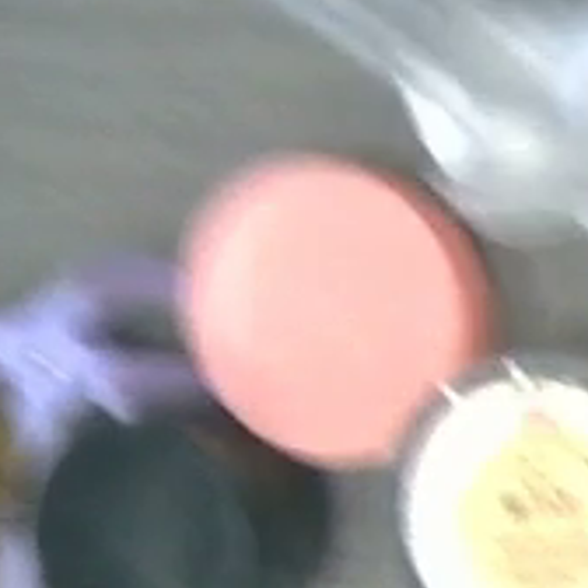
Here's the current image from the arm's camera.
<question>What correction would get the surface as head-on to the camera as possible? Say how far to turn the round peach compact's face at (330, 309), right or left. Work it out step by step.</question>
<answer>Normal (right, down, forward): (-0.47, -0.02, -0.88)
Result: Turn it 27° right.</answer>
